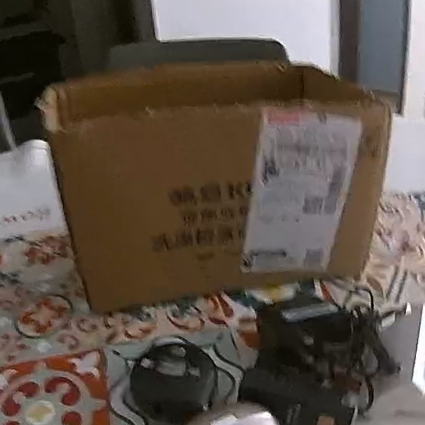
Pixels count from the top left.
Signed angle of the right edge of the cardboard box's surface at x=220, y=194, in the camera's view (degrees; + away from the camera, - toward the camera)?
17
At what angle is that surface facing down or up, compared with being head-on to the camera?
down by 26°
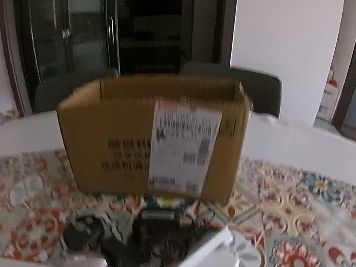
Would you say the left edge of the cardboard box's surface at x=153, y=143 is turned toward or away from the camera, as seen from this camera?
away from the camera
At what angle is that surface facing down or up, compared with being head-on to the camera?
down by 28°
